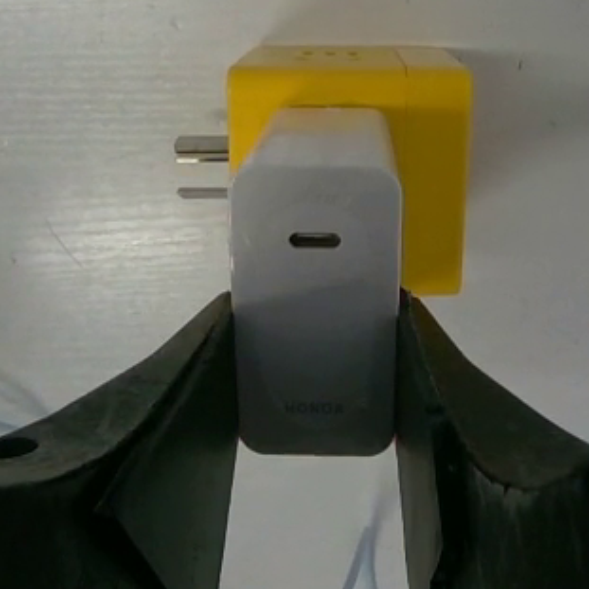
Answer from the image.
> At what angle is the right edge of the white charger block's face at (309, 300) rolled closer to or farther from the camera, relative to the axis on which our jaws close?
farther from the camera by 1°
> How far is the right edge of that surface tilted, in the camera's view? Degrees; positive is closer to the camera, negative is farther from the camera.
3
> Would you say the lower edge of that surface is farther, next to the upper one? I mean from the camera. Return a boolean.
true
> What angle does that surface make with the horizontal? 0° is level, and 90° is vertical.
8°
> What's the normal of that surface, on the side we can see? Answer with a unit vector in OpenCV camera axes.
x=-0.07, y=0.29, z=-0.95
